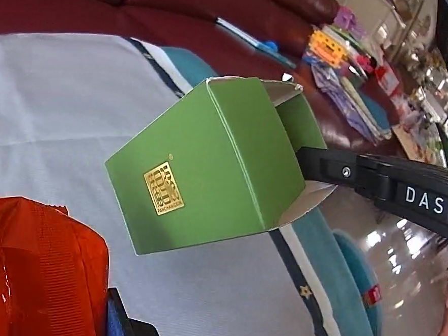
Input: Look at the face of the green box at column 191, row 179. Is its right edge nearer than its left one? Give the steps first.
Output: Normal (right, down, forward): x=-0.62, y=0.16, z=-0.77
Result: Yes.
